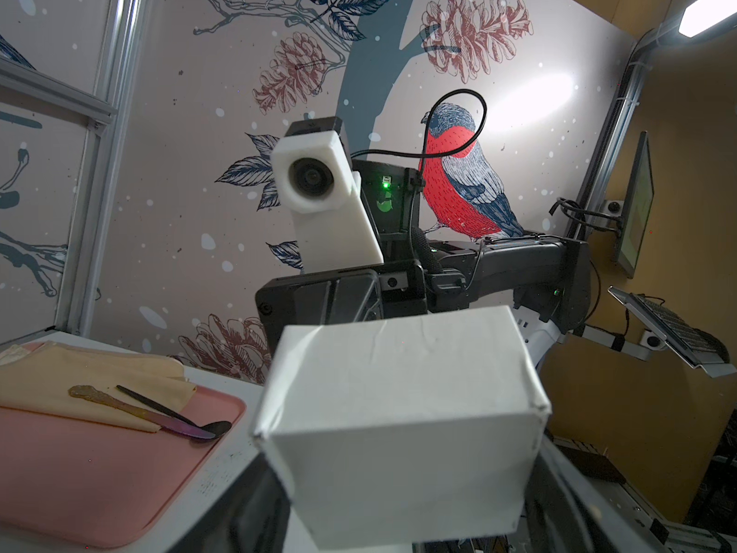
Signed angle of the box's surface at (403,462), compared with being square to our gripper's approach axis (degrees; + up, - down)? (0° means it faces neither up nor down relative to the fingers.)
-3

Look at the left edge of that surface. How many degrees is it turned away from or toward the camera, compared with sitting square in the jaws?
2° toward the camera

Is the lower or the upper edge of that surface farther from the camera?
the lower edge

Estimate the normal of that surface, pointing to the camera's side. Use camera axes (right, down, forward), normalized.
[-0.06, 0.51, -0.86]

